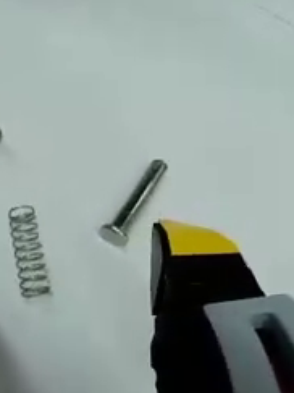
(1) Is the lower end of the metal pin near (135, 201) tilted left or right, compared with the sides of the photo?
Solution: left
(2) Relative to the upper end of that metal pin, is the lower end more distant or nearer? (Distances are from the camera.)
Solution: nearer
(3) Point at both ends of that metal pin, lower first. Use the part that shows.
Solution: (108, 242) and (161, 160)
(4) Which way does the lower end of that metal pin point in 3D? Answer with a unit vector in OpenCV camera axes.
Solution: x=-0.47, y=0.76, z=-0.45
